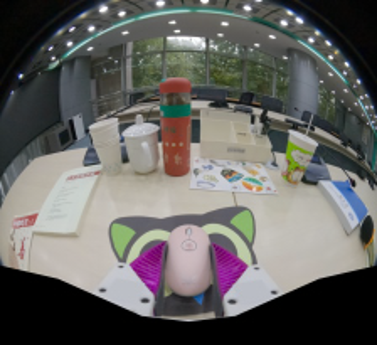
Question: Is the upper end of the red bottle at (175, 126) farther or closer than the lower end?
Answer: closer

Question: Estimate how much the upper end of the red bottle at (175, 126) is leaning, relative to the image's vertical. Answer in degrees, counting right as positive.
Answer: -1

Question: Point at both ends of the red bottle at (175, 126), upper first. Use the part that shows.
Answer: (175, 77) and (177, 175)

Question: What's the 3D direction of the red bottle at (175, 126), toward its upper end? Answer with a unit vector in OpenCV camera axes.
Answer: [0.01, -0.87, -0.50]

